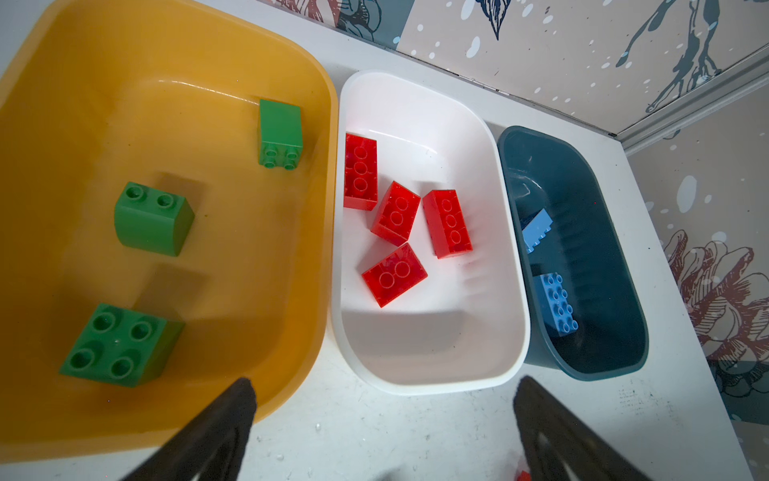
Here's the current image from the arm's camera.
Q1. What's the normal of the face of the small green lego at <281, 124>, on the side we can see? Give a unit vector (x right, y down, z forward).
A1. x=0.41, y=-0.30, z=-0.86

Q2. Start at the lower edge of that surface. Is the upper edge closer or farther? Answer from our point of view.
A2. Farther.

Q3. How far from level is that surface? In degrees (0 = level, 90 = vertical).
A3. 0°.

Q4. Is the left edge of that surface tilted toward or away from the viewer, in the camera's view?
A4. Toward.

